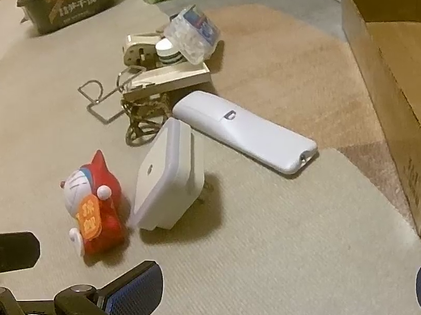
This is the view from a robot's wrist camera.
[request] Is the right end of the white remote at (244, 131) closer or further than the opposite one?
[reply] Closer.
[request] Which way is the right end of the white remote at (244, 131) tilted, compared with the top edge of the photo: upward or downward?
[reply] Down.
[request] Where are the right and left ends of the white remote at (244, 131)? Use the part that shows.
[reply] (311, 164) and (177, 99)
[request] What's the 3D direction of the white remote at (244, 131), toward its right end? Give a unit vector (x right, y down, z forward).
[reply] (0.70, 0.40, -0.59)
